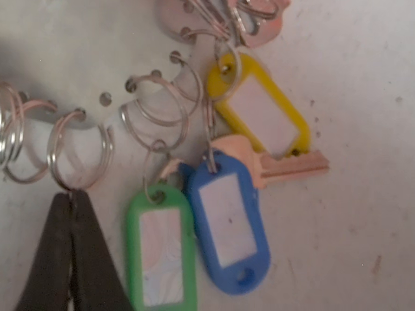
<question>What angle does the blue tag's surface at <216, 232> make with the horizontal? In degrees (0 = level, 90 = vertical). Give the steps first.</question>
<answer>Normal (right, down, forward): (0.50, 0.21, -0.84)
Up: (0.56, 0.22, -0.80)
Result: 4 deg</answer>
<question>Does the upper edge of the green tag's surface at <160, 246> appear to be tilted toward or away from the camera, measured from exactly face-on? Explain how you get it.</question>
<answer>Normal (right, down, forward): (0.55, 0.29, -0.78)
Result: toward</answer>
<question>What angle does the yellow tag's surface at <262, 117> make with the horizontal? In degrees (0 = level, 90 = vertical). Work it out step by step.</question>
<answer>Normal (right, down, forward): (0.58, 0.25, -0.78)
Up: (0.56, 0.22, -0.80)
Result: 2 deg</answer>
